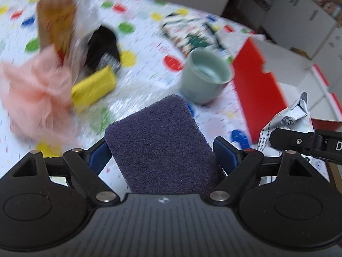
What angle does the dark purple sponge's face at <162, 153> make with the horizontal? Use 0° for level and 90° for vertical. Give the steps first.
Normal (right, down, forward): x=0.10, y=-0.25, z=-0.96
Up: x=0.29, y=-0.48, z=-0.83
Result: 19 deg
